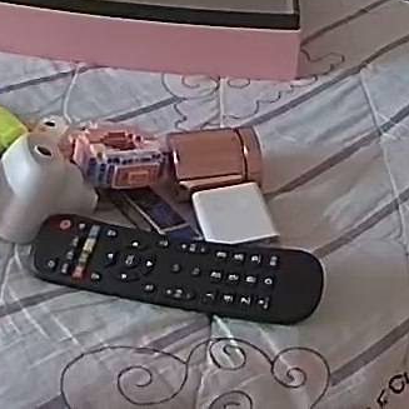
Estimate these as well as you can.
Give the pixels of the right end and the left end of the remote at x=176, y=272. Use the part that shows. x=323, y=287 and x=32, y=243
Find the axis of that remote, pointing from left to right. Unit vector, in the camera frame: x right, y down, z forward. [0.98, 0.14, -0.17]
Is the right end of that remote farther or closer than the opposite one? closer
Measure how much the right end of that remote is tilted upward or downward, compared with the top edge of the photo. 9 degrees down
